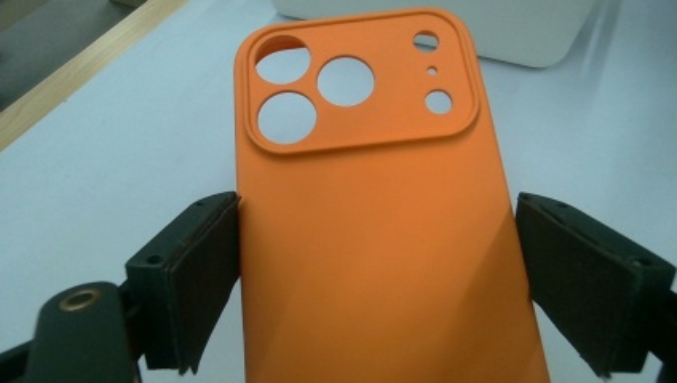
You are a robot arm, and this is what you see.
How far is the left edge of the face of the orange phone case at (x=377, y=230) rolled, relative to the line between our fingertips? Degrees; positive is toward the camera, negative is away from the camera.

-2

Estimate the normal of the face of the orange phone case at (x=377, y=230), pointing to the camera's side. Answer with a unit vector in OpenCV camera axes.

(-0.04, -0.21, -0.98)

